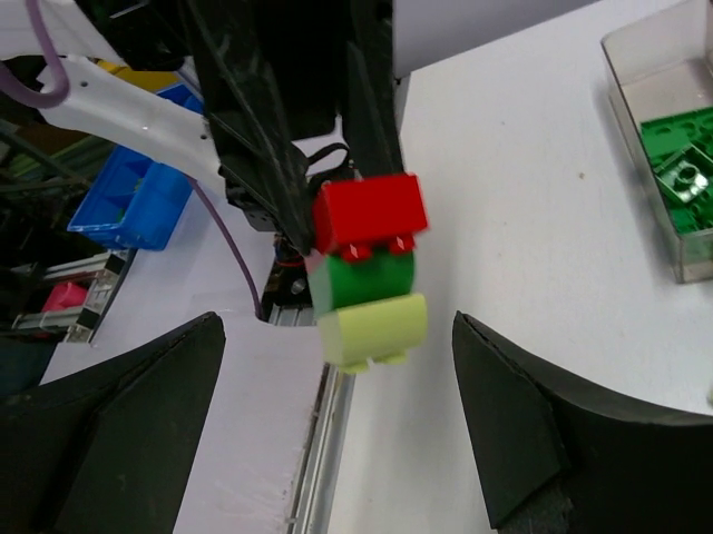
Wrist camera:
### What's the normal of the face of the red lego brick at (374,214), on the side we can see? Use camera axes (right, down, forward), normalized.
[0.23, -0.12, -0.97]

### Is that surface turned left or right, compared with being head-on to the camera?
Right

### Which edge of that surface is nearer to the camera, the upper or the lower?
The lower edge

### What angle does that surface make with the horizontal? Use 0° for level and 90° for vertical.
51°

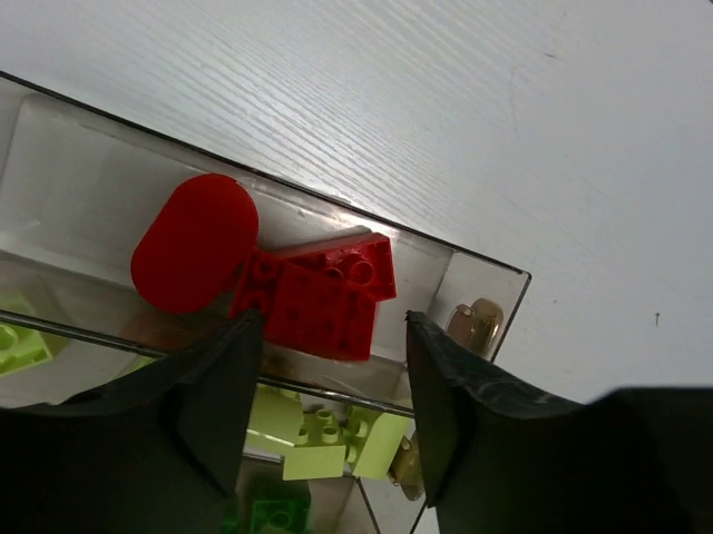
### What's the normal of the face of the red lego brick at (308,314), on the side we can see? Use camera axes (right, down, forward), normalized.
[0.39, -0.42, -0.82]

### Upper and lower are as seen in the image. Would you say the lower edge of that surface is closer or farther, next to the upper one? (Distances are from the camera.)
Closer

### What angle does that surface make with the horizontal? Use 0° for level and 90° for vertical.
39°

